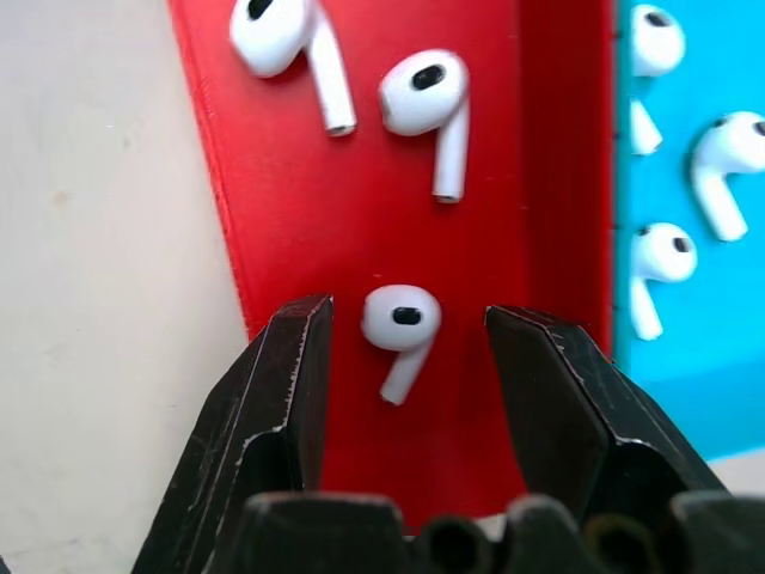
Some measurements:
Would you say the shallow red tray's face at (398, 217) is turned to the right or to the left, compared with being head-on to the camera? to the right
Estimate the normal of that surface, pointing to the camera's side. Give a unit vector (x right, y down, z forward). (0.17, 0.25, -0.95)
